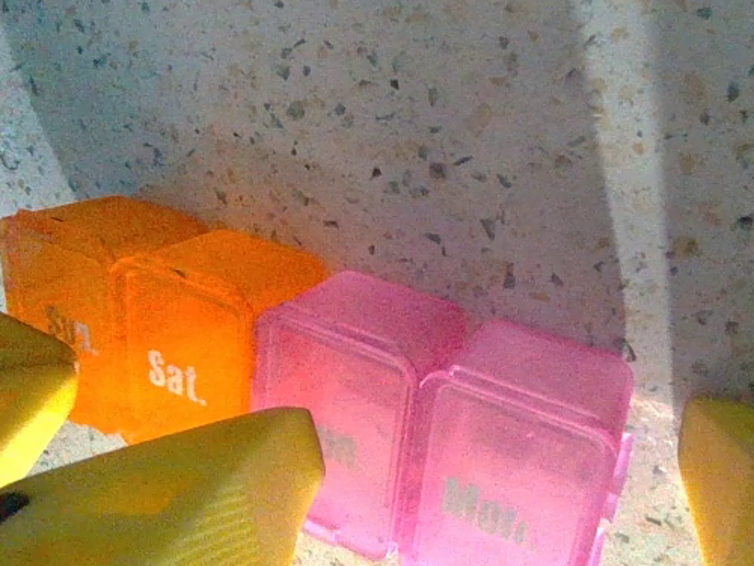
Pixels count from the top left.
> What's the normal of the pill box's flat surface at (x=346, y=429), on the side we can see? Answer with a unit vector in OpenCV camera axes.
[-0.50, 0.34, -0.79]
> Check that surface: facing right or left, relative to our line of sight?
Left
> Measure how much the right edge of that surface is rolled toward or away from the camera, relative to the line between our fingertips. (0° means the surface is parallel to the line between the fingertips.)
20 degrees toward the camera
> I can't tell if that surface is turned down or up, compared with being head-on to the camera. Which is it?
Down
